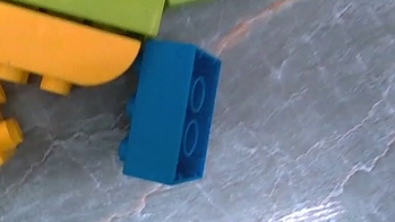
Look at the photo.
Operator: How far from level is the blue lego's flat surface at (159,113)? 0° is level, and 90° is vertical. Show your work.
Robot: Normal (right, down, forward): x=-0.17, y=-0.03, z=-0.99
Up: x=0.24, y=0.04, z=-0.97
Result: 24°
